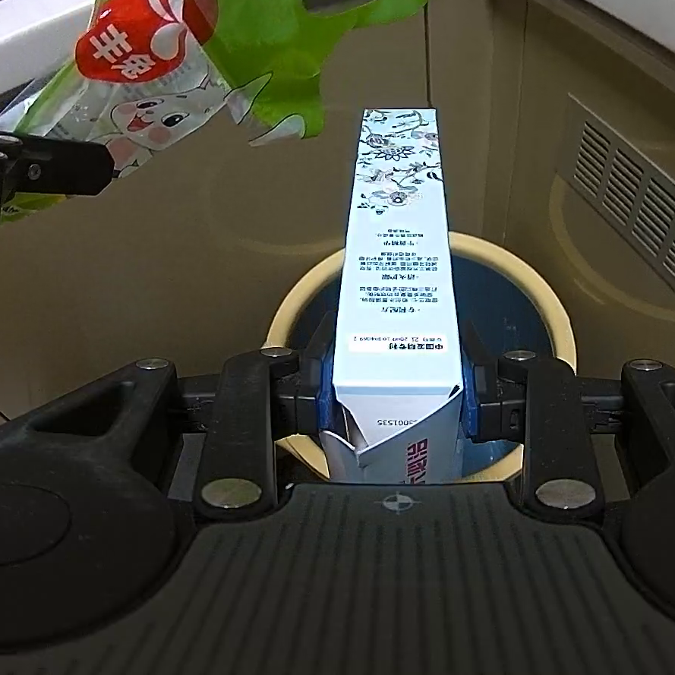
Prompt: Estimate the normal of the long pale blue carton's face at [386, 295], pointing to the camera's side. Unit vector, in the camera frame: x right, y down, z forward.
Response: x=-0.12, y=-0.66, z=-0.75

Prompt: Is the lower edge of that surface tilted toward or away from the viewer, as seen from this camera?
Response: Toward.

